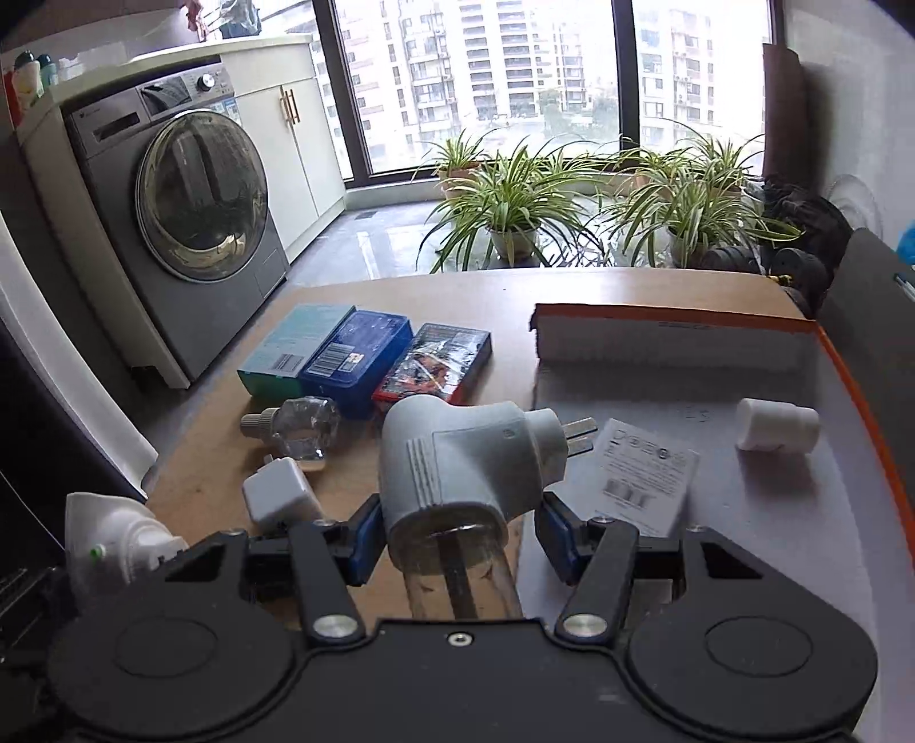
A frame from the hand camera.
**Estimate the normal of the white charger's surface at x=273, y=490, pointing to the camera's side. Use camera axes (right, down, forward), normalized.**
(-0.14, -0.73, -0.67)

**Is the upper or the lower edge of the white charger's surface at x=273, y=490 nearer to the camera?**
the lower edge

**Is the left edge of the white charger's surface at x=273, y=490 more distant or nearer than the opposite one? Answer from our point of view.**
more distant

